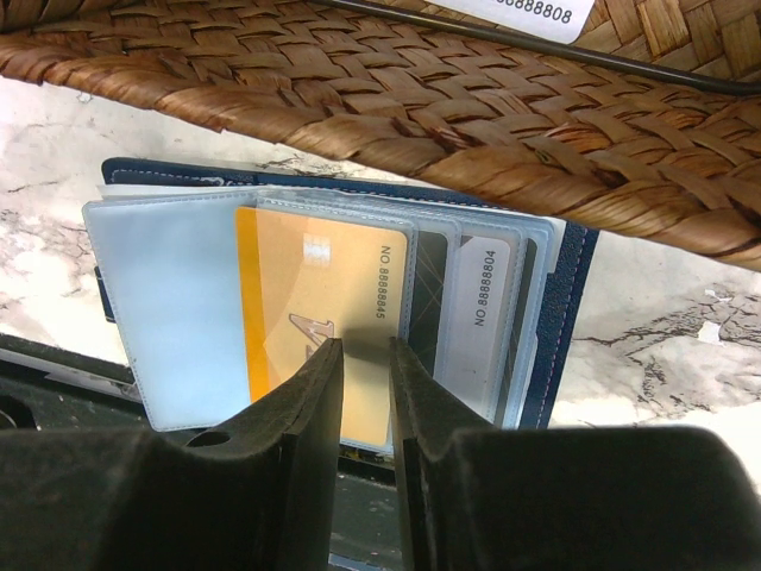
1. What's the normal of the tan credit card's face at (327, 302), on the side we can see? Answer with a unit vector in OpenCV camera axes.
[-0.26, 0.46, -0.85]
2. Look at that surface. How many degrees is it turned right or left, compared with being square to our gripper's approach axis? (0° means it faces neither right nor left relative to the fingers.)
16 deg left
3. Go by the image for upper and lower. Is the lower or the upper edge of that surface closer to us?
upper
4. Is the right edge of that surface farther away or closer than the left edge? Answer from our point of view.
closer
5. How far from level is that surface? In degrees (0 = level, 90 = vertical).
0 deg
